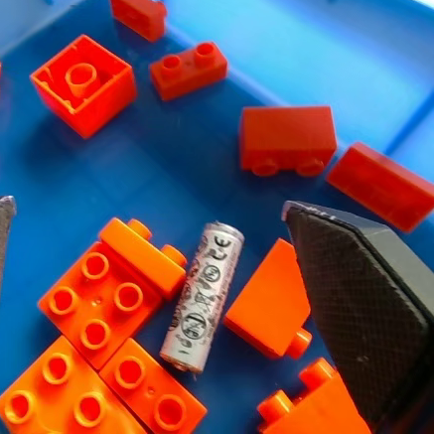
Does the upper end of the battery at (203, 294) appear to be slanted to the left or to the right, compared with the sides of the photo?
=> right
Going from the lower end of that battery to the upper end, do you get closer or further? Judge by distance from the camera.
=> further
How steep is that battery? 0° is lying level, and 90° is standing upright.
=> 0 degrees
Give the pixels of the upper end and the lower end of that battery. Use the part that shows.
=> (225, 224) and (180, 369)
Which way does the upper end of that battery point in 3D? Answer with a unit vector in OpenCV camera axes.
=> [0.27, -0.87, 0.41]
